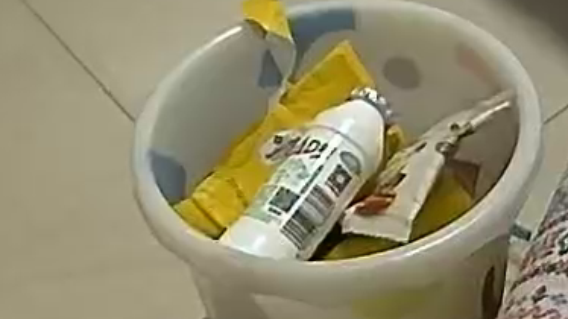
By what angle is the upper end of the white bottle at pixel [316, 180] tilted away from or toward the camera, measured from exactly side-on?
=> Away by 30°.
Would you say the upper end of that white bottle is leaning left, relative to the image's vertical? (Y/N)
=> N
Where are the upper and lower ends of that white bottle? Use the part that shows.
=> [378, 93] and [253, 267]
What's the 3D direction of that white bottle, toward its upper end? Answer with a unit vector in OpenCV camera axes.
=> [0.52, -0.70, 0.49]
